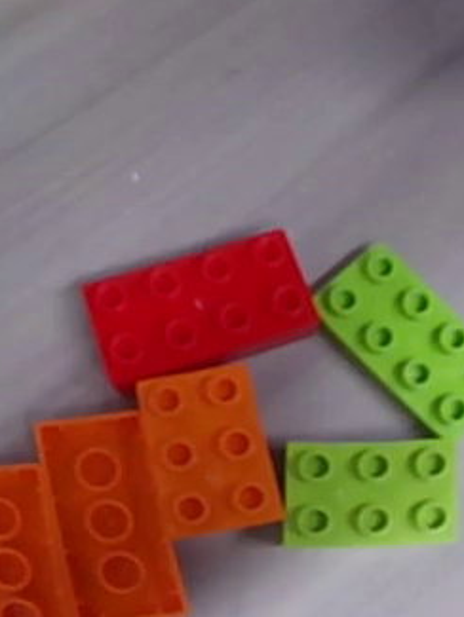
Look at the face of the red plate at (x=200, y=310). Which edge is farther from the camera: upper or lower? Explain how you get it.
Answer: Normal (right, down, forward): [-0.01, -0.24, -0.97]
Result: the upper edge
